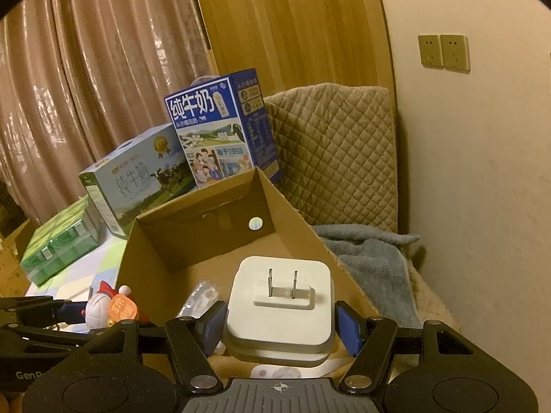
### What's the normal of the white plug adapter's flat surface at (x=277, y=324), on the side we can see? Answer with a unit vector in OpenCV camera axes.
x=-0.02, y=-0.81, z=-0.58

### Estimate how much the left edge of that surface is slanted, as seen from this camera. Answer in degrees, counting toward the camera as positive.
-1

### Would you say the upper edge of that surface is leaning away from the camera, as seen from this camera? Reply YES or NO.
YES

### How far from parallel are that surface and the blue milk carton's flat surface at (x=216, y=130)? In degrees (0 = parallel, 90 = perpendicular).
88°.

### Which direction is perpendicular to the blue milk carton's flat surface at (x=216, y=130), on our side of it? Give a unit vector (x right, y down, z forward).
x=-0.47, y=0.55, z=-0.69

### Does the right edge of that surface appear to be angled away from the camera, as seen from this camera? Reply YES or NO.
NO

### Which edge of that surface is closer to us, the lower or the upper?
Upper.

